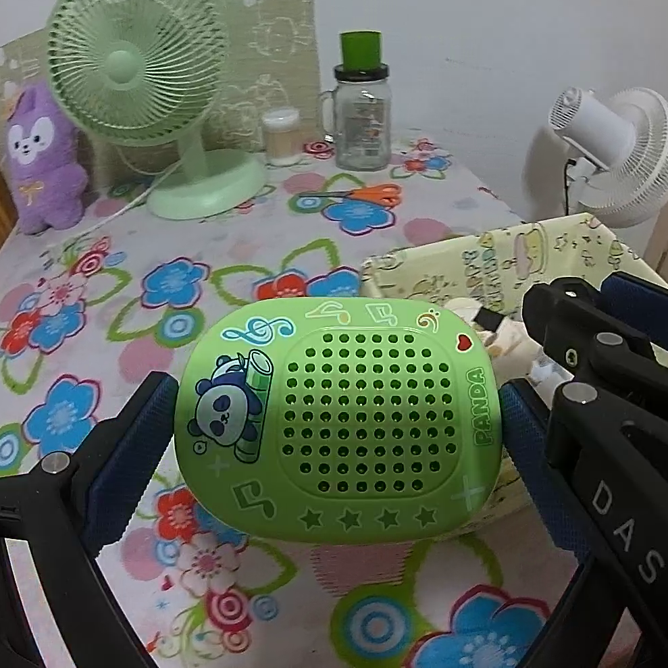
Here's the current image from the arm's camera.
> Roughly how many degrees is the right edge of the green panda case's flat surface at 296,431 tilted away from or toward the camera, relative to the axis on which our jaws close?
Toward the camera by 1 degree.
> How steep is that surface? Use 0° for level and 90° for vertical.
15 degrees.
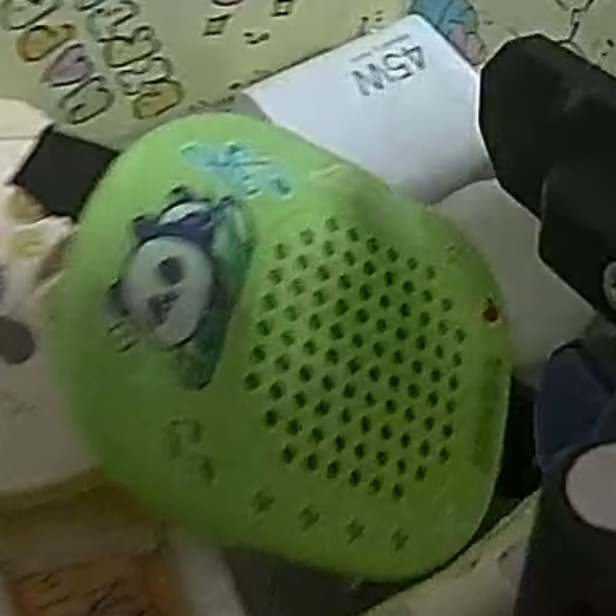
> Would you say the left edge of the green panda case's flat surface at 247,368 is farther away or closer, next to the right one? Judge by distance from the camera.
Closer.
